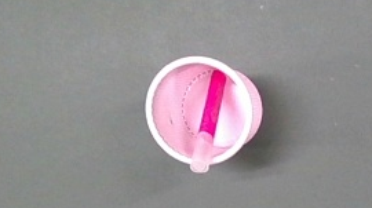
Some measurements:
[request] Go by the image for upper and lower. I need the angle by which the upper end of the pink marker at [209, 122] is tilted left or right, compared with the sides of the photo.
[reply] 13° right
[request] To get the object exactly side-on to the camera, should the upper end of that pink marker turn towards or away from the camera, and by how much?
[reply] turn it 46° towards the camera
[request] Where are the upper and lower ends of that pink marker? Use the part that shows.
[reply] [220, 70] and [197, 172]
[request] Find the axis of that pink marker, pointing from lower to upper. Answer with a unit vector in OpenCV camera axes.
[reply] (0.19, -0.66, 0.73)
